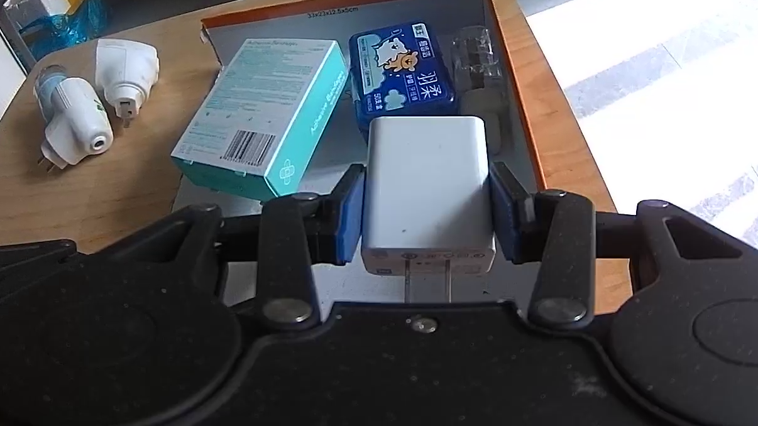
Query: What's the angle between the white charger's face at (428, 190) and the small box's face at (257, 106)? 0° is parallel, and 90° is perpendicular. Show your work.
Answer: Normal (right, down, forward): x=-0.10, y=-0.45, z=-0.89
Other normal: x=-0.25, y=-0.47, z=-0.85
Result: 9°
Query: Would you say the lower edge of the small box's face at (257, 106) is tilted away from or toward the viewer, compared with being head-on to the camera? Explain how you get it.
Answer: Normal (right, down, forward): x=-0.25, y=-0.47, z=-0.85
Result: toward the viewer
